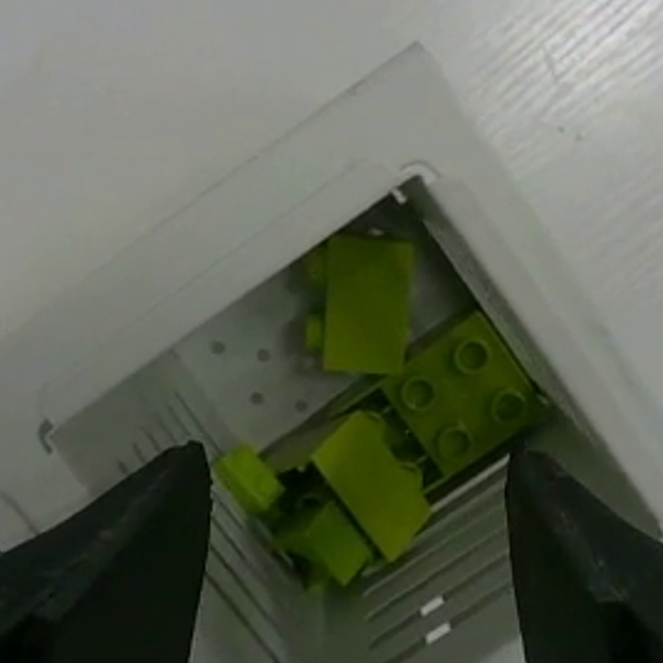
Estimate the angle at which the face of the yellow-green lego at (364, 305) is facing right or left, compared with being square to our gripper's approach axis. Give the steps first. Normal (right, down, forward): x=0.03, y=0.11, z=-0.99
Fingers: x=0.04, y=-0.75, z=0.66
Result: Right by 8°.
